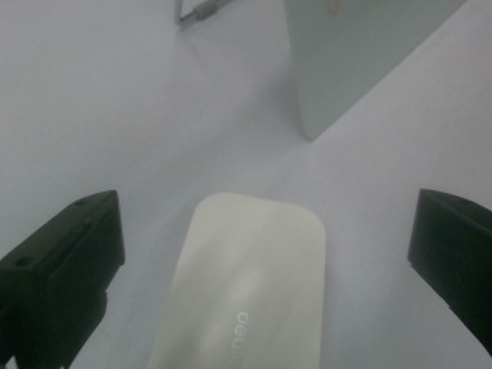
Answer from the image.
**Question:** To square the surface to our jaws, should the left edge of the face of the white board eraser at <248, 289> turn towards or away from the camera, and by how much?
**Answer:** Turn it towards the camera by 1 deg

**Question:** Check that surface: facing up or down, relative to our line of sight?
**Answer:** Up

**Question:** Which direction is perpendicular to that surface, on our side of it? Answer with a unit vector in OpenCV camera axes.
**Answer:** x=0.01, y=-0.47, z=-0.88

